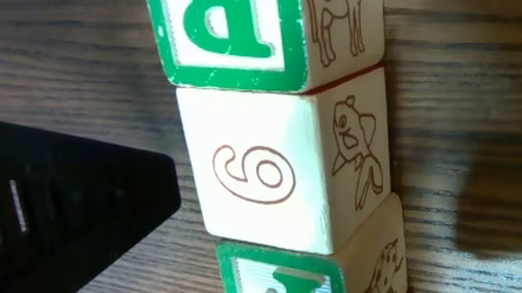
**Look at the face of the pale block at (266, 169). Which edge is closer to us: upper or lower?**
Upper

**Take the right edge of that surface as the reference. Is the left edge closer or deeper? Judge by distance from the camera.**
Deeper

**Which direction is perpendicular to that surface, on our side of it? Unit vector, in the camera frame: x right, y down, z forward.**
x=-0.58, y=0.33, z=-0.75

